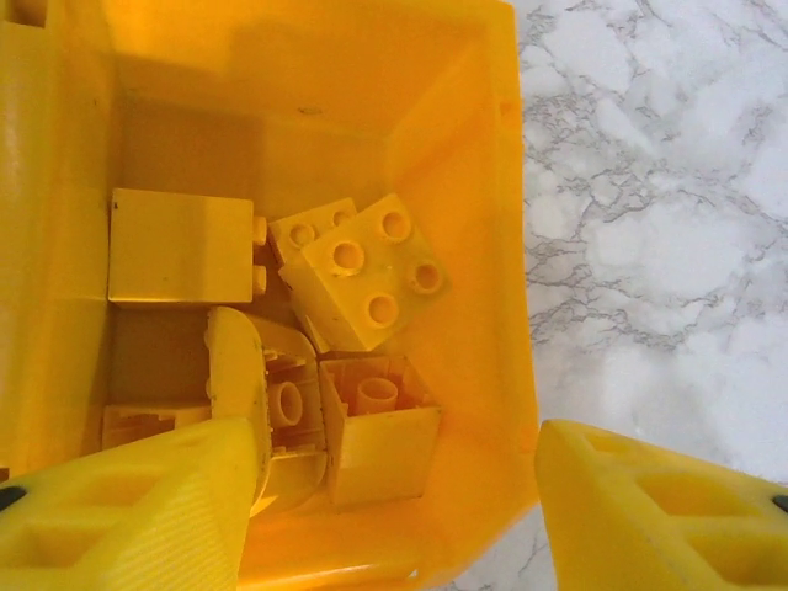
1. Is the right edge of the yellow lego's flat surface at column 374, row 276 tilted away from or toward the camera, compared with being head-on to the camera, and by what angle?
18 degrees away
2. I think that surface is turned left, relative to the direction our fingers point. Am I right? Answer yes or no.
No
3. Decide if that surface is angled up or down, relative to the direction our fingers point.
Up
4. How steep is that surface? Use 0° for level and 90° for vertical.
3 degrees
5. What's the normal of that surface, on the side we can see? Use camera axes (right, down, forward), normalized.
x=0.35, y=-0.07, z=-0.93
